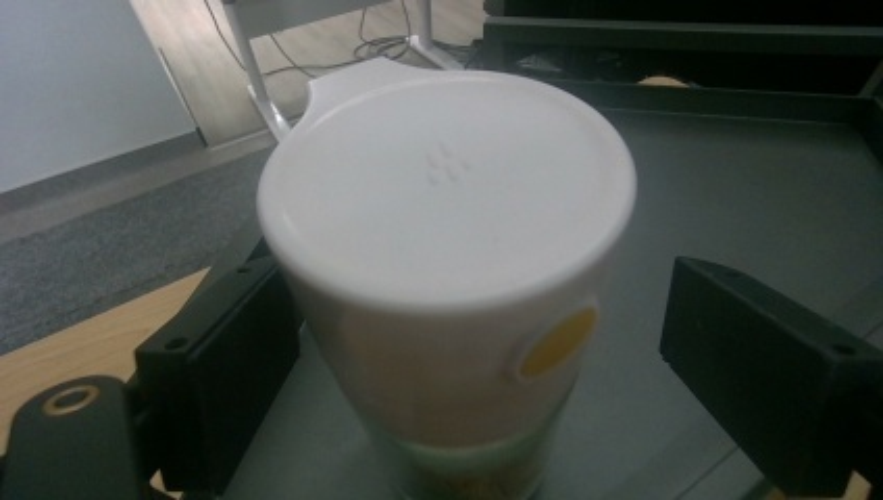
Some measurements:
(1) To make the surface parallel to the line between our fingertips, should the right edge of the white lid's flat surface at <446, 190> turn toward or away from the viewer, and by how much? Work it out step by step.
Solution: Normal (right, down, forward): (-0.05, -0.65, -0.76)
Line between the fingertips: (1.00, 0.00, 0.00)
Result: Turn it away from the viewer by 3 deg.
